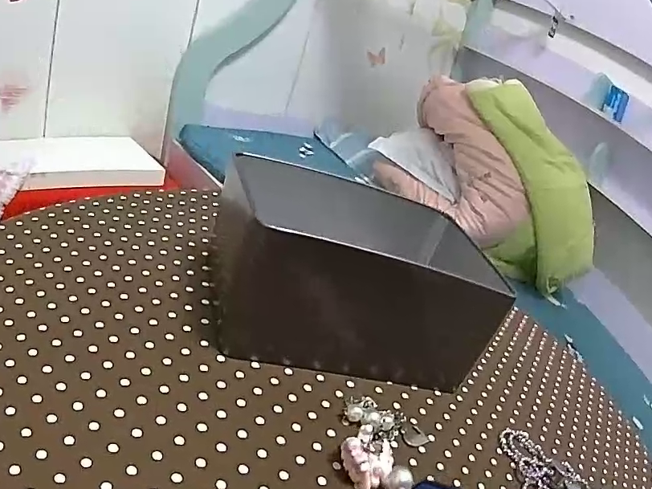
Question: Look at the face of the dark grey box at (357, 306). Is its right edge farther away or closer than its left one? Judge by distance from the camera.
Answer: farther away

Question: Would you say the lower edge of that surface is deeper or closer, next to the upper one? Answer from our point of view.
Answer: deeper

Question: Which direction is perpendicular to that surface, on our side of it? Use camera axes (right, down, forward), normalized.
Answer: x=0.25, y=0.49, z=-0.84

